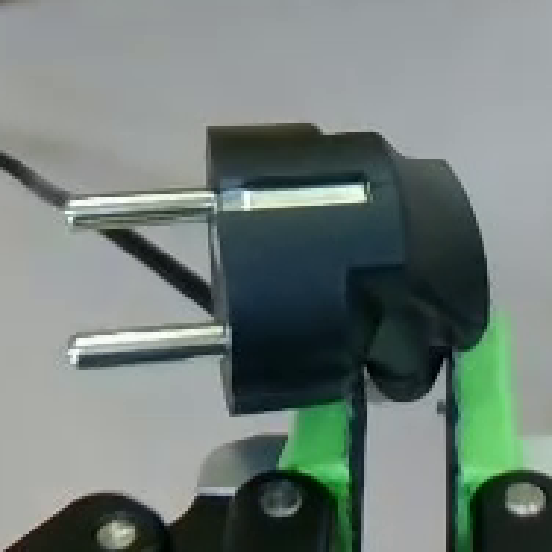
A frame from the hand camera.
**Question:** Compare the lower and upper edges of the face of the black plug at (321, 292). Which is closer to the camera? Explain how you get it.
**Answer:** Normal (right, down, forward): x=0.01, y=0.26, z=-0.97
Result: upper

